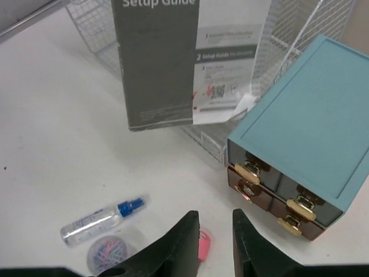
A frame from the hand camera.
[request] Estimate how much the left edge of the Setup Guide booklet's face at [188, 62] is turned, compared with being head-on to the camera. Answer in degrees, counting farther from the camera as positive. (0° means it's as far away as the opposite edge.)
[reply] -23
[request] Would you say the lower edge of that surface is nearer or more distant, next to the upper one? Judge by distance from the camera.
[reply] more distant
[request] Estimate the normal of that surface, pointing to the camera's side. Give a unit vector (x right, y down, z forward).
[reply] x=0.36, y=0.61, z=-0.71
